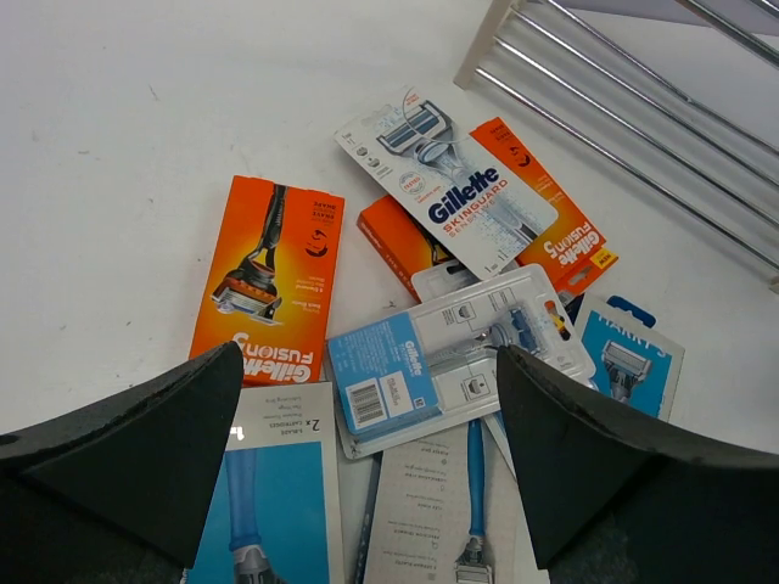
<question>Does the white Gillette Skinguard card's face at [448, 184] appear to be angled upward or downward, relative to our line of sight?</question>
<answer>Upward</answer>
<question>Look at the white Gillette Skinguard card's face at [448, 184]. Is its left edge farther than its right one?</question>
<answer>No</answer>
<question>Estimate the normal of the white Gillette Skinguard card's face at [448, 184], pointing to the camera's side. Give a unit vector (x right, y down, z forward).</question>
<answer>(0.14, -0.43, -0.89)</answer>
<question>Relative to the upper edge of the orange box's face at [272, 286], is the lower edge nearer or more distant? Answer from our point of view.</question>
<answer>Nearer</answer>
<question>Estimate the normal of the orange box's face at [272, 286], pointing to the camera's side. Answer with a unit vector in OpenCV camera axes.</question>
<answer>(0.24, -0.33, -0.92)</answer>
